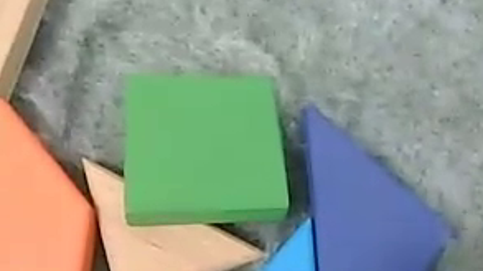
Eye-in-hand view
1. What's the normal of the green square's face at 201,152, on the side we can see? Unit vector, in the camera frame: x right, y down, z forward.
x=0.02, y=-0.43, z=-0.90
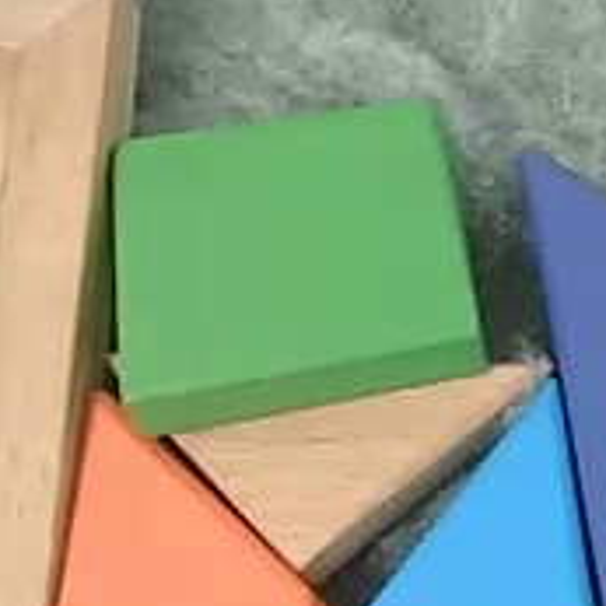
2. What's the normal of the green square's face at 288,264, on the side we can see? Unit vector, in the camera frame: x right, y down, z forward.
x=-0.16, y=-0.44, z=-0.88
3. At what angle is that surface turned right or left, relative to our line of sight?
11 degrees left.
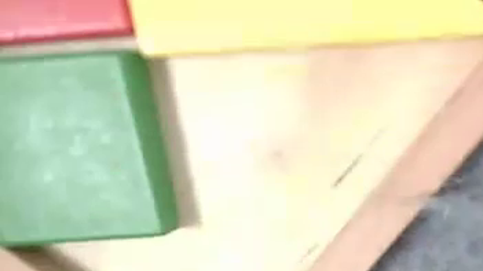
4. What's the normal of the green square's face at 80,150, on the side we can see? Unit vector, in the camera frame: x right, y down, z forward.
x=-0.28, y=0.07, z=-0.96
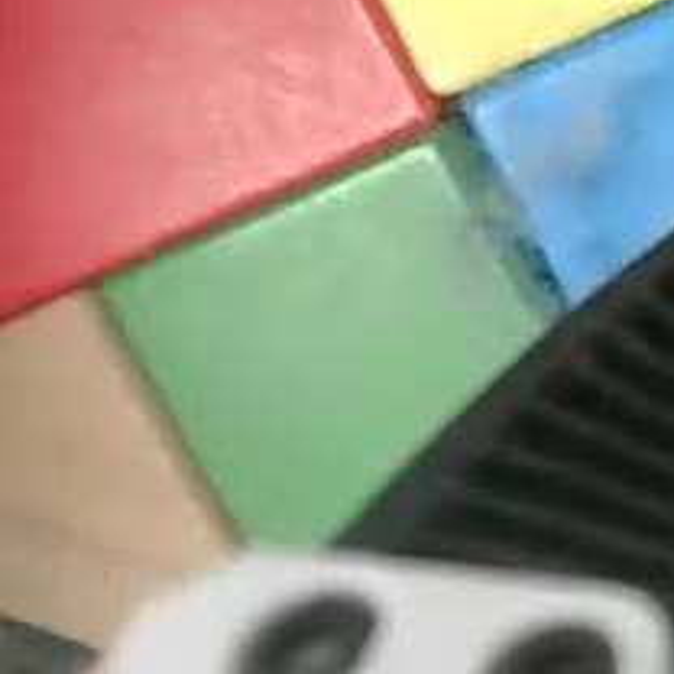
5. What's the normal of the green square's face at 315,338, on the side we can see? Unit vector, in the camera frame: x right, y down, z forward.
x=-0.44, y=0.41, z=-0.80
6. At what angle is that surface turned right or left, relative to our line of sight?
29 degrees left.
